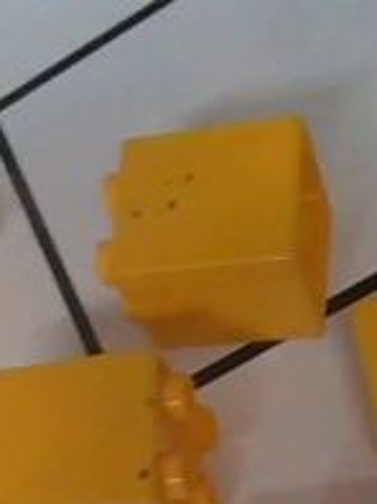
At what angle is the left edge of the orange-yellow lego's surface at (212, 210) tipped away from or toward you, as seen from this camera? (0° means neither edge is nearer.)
Away from me by 20°
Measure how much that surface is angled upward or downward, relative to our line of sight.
Upward by 34°
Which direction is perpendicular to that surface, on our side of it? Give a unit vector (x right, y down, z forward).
x=-0.31, y=-0.51, z=-0.80
